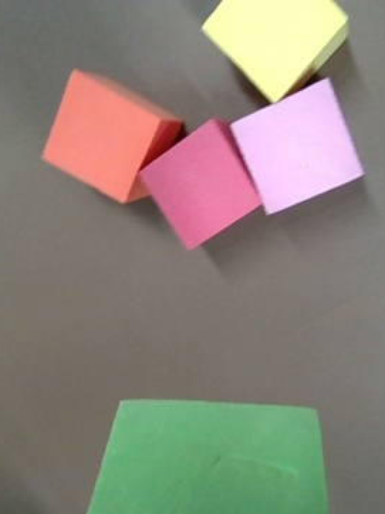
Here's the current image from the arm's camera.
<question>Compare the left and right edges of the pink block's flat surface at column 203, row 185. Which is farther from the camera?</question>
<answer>Left.</answer>
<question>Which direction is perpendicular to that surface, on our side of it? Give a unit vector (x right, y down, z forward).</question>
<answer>(-0.23, 0.21, -0.95)</answer>
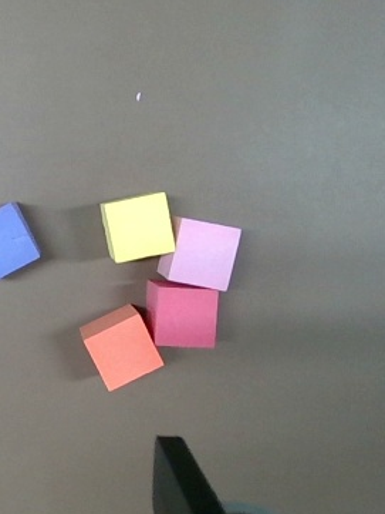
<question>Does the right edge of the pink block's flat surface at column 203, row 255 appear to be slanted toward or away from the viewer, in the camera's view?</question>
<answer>Away.</answer>
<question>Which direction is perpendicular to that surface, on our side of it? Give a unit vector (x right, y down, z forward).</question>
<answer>(0.25, 0.10, -0.96)</answer>
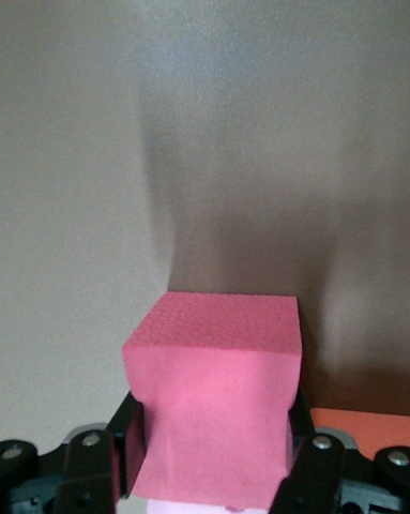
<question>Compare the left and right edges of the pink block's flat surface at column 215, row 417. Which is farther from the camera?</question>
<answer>Left.</answer>
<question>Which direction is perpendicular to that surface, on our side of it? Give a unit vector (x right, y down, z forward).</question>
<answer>(-0.15, 0.21, -0.97)</answer>
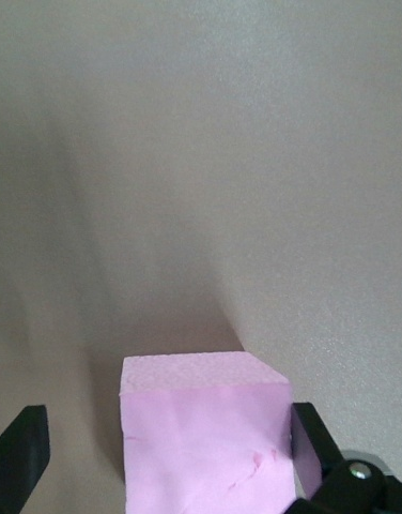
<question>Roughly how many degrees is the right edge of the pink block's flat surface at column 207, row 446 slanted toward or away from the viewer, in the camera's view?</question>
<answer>8° away.</answer>
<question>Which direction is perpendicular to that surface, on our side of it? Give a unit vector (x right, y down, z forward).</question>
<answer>(0.11, -0.09, -0.99)</answer>
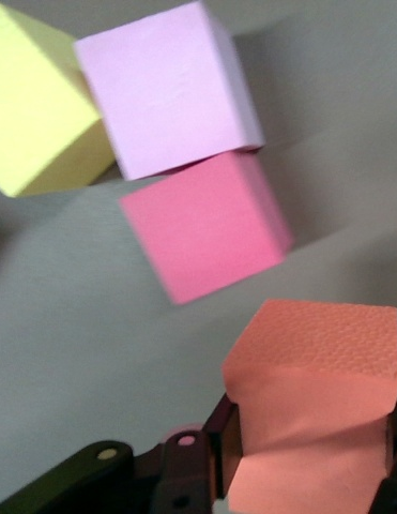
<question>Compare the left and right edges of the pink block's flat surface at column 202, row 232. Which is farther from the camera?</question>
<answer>Left.</answer>
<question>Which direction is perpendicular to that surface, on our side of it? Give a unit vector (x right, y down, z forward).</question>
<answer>(-0.28, 0.23, -0.93)</answer>
